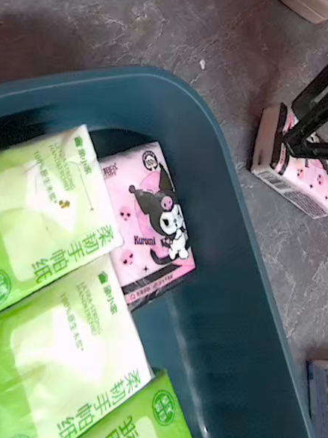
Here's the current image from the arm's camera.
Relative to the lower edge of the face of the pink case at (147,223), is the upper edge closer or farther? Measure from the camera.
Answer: Farther
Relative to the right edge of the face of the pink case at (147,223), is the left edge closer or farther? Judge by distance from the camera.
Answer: Closer
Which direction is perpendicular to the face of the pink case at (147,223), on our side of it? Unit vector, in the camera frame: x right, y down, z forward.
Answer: (0.64, -0.14, -0.76)
